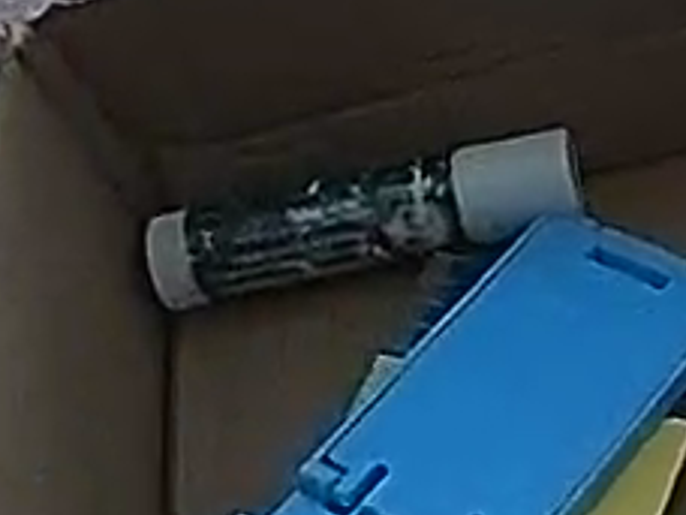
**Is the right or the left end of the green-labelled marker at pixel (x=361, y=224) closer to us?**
right

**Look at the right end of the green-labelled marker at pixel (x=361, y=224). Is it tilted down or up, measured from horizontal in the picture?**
up

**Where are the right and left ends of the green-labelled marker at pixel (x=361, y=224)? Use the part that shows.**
(x=577, y=173) and (x=145, y=274)

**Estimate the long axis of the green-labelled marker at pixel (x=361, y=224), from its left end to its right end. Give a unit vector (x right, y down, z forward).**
x=0.95, y=-0.22, z=-0.22

